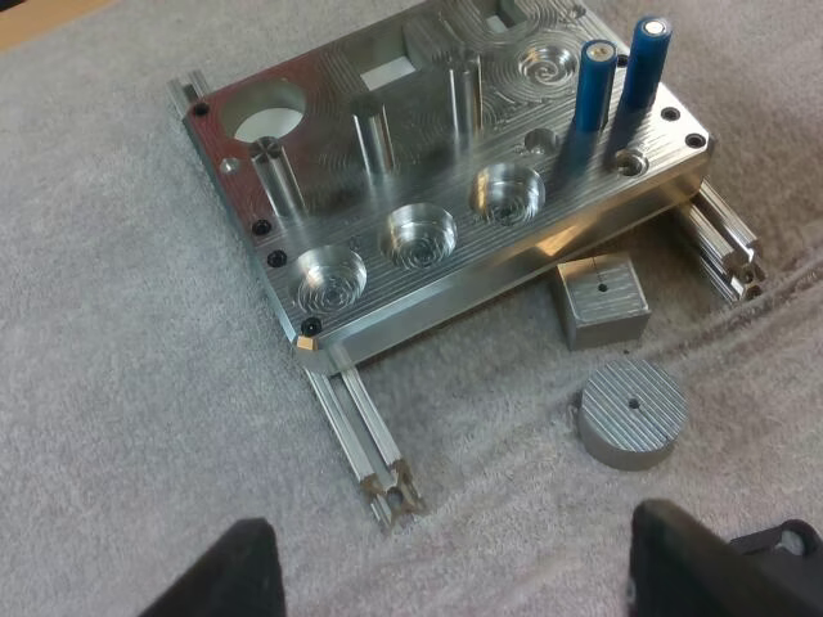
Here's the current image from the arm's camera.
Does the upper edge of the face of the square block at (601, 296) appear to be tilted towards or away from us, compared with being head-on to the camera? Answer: Away from us
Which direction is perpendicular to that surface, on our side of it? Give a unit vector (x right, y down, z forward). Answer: [-0.11, -0.47, -0.87]
